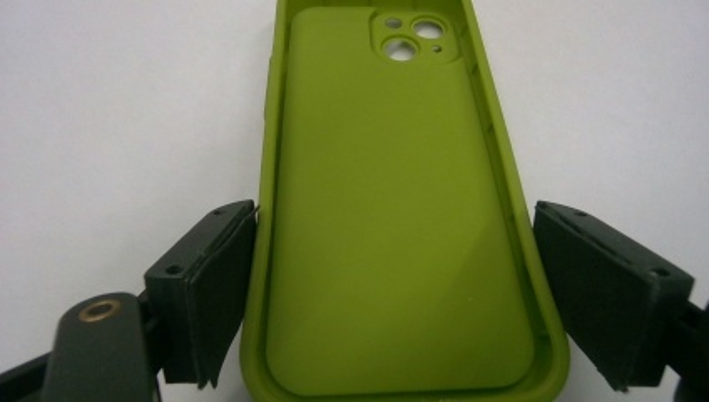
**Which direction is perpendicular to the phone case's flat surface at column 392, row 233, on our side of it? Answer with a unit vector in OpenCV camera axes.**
[0.02, -0.44, -0.90]

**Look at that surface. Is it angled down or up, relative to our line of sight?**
up

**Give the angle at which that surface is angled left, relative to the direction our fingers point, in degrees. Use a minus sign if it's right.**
-1

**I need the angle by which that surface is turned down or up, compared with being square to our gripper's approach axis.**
45 degrees up

